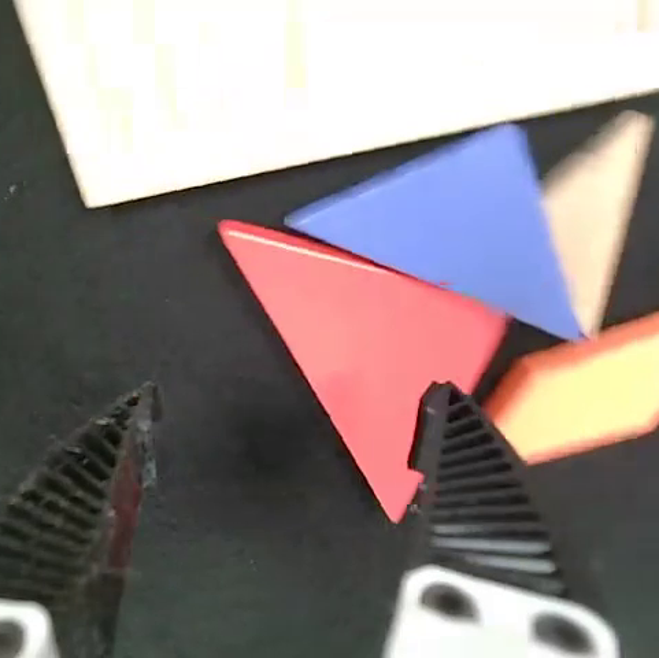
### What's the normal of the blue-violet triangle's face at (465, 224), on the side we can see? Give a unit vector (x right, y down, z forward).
[0.13, 0.47, -0.87]

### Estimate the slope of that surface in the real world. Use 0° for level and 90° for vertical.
2°

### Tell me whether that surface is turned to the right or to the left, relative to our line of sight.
to the right

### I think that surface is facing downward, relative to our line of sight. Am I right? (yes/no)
yes

